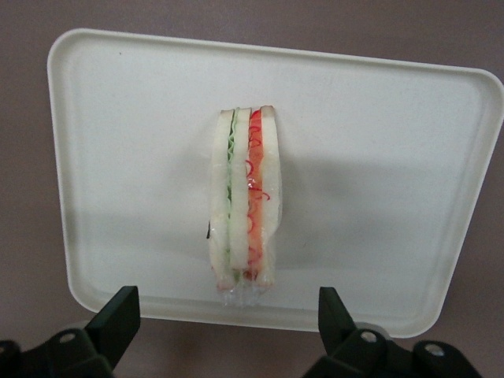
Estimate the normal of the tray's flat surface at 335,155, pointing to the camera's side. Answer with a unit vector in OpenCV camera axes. x=-0.02, y=0.28, z=-0.96
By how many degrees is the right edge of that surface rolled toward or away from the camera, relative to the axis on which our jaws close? Toward the camera by 1 degree
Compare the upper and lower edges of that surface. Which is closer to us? The upper edge
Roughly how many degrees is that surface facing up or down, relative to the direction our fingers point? Down by 7 degrees
